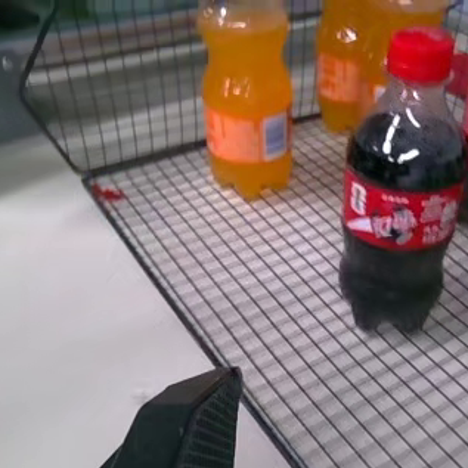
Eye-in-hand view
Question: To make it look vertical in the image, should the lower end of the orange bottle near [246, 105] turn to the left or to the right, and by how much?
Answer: turn it to the left by 4°

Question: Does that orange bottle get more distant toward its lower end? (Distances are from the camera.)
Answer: yes

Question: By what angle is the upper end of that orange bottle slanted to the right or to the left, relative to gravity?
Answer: to the left by 1°

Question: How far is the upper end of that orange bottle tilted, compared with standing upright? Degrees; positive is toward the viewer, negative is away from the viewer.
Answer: -7

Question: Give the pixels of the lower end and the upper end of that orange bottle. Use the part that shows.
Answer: [253, 198] and [239, 0]

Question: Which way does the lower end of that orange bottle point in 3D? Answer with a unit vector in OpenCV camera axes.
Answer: x=0.07, y=0.88, z=0.47

